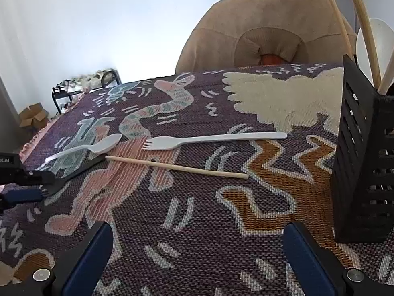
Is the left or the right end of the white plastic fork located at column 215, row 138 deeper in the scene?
Left.
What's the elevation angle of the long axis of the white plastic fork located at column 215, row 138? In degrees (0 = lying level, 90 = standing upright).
0°.
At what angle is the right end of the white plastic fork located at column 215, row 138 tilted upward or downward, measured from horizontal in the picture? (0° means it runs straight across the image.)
Up by 4°.
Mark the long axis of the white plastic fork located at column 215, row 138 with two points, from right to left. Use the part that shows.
column 287, row 133 and column 142, row 144
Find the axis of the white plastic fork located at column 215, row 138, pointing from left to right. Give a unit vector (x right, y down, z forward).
(0.97, -0.07, -0.24)
